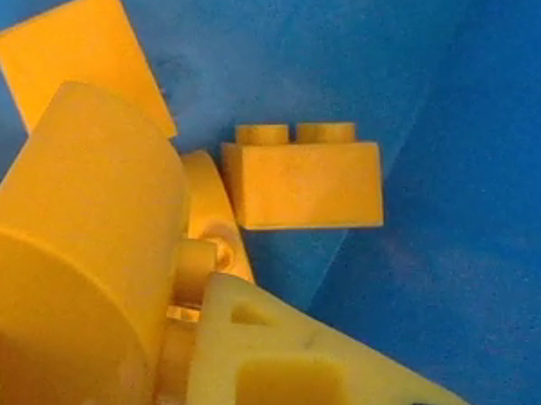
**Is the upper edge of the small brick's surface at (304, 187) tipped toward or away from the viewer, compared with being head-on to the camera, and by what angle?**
Toward by 5°.

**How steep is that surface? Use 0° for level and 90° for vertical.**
1°.

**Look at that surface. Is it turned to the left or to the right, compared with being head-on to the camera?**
Right.

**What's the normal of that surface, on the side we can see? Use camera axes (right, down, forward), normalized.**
(0.20, 0.11, -0.97)

